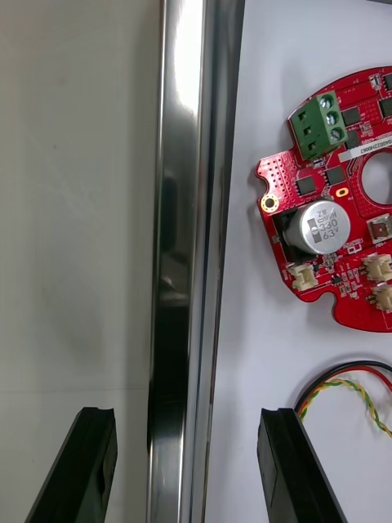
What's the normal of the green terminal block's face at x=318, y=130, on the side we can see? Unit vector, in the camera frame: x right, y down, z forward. x=-0.90, y=0.32, z=-0.31
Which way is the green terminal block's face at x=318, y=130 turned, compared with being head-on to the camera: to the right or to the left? left
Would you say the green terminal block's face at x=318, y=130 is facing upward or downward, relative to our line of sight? down
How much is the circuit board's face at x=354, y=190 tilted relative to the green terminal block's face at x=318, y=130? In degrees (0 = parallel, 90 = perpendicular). 75 deg
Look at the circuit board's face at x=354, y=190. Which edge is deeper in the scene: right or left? right
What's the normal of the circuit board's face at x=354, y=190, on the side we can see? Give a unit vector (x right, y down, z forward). x=0.07, y=0.04, z=-1.00
